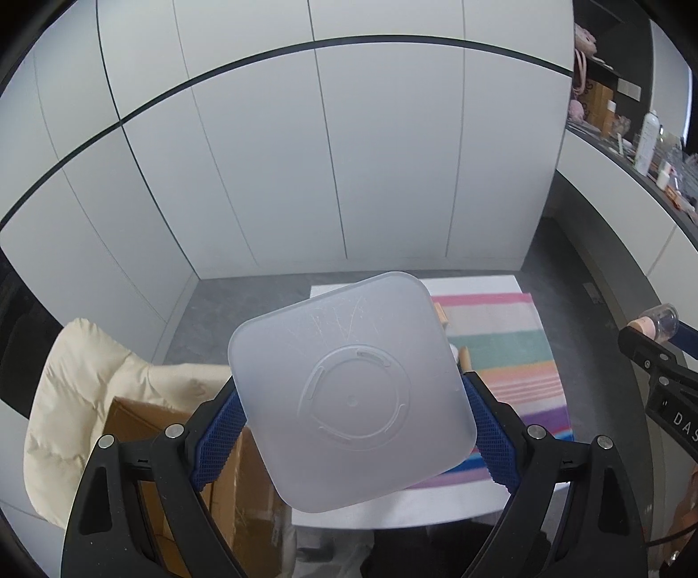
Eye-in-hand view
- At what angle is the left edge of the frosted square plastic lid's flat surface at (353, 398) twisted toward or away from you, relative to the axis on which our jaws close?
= Away by 1°.
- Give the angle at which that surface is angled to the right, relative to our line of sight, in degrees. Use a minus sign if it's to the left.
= 0
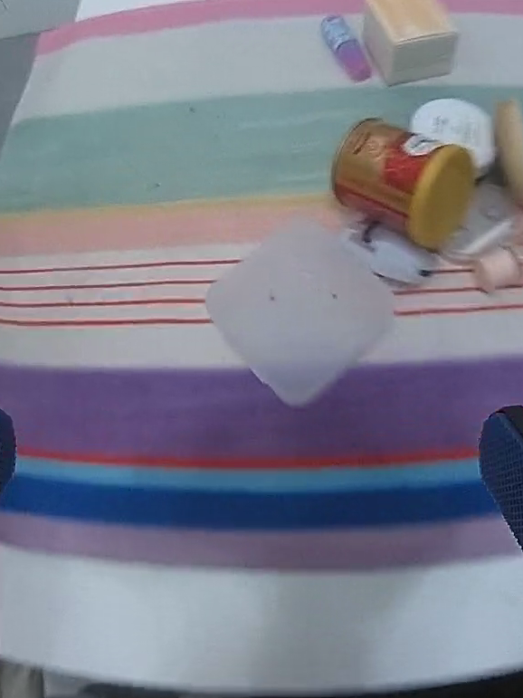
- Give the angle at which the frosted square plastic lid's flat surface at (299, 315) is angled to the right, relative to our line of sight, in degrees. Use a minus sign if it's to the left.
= -4
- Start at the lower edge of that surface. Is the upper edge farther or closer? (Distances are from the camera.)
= Farther.
